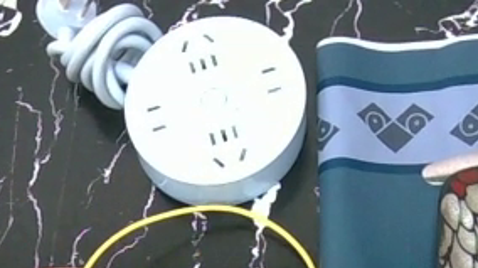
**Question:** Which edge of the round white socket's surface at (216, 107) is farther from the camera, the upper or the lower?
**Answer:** upper

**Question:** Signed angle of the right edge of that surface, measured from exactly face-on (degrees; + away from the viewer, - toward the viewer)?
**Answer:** -8

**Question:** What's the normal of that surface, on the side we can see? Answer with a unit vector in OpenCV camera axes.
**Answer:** x=-0.09, y=-0.49, z=-0.86

